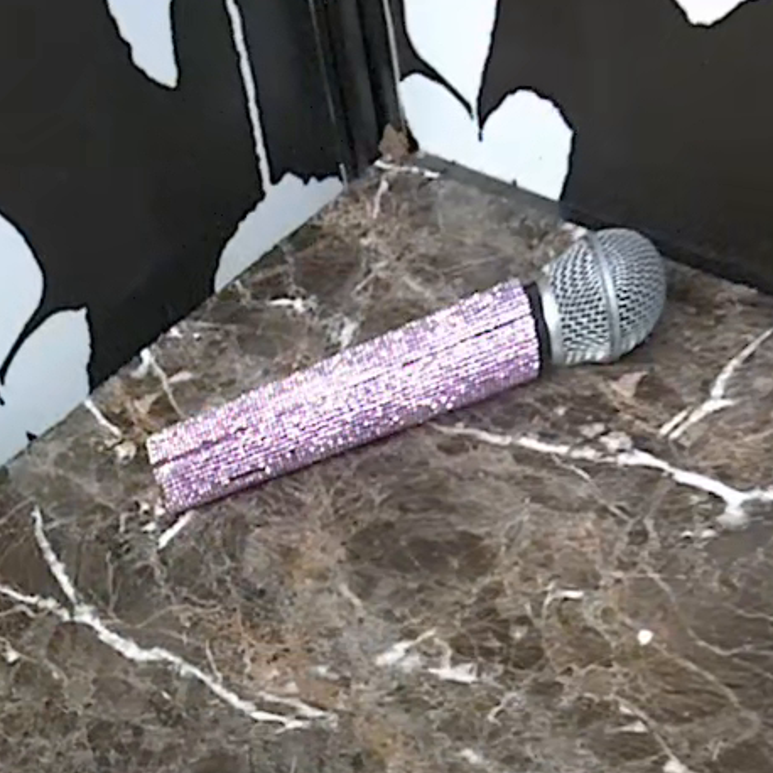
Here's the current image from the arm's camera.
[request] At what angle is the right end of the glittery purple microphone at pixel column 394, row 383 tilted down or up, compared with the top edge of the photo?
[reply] up by 22 degrees
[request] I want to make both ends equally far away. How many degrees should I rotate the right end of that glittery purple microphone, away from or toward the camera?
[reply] turn it toward the camera by 1 degree
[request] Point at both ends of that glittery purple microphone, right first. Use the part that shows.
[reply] column 665, row 271 and column 156, row 482
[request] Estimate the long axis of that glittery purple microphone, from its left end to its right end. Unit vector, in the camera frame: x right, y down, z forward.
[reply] [0.95, -0.32, 0.00]
